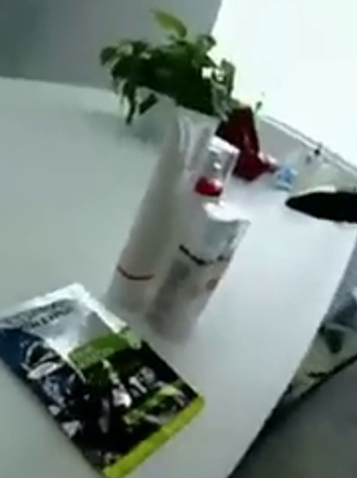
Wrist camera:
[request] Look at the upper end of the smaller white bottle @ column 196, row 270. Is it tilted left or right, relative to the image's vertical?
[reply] right
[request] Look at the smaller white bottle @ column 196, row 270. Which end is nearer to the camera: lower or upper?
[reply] the upper end
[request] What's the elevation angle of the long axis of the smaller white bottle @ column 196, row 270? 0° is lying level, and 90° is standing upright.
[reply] 84°
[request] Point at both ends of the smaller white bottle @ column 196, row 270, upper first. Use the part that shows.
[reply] column 228, row 203 and column 162, row 335
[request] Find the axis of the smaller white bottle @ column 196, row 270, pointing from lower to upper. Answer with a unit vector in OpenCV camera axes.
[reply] [0.41, -0.87, -0.28]
